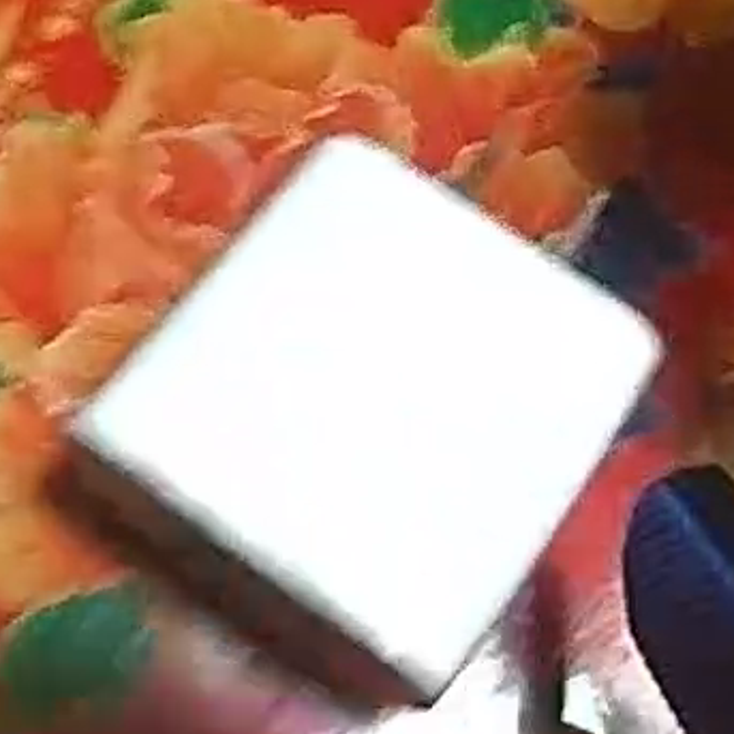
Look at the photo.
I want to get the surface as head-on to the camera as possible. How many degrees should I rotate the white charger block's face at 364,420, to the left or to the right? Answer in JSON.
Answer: {"turn": "left", "degrees": 7}
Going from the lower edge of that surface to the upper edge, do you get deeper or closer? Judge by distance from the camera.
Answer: deeper
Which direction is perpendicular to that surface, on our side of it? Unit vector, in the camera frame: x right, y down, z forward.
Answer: (0.12, -0.36, -0.92)
